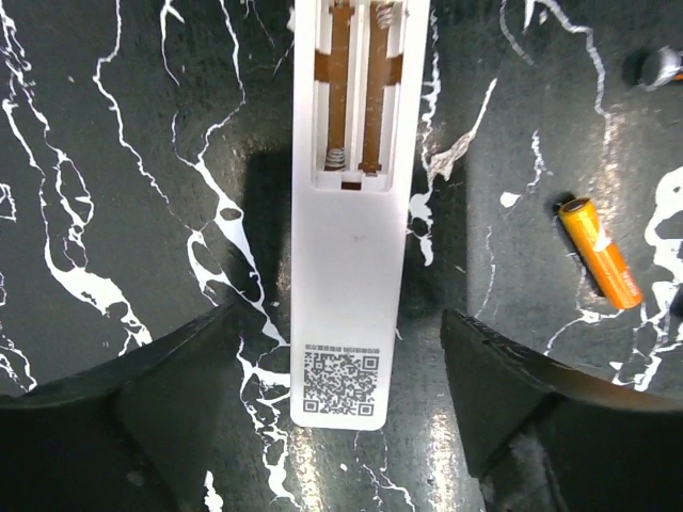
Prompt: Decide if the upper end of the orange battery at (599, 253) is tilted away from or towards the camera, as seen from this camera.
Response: Towards.

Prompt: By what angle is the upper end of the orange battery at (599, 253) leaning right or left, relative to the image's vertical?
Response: Left by 30°.

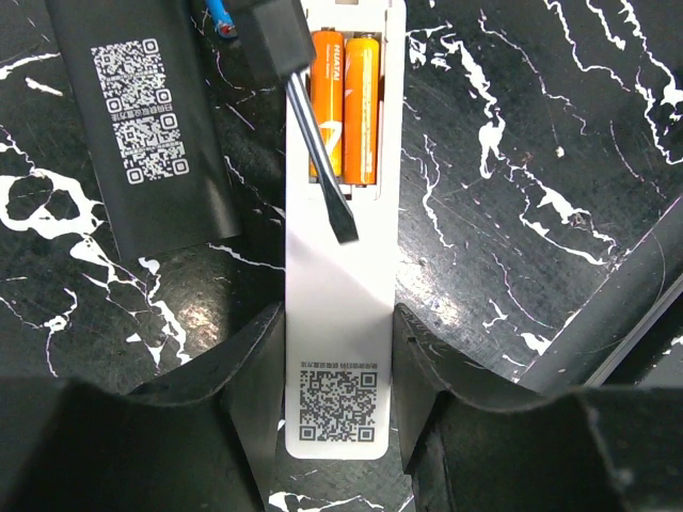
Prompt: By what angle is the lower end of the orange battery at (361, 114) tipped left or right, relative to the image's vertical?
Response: Left by 3°.

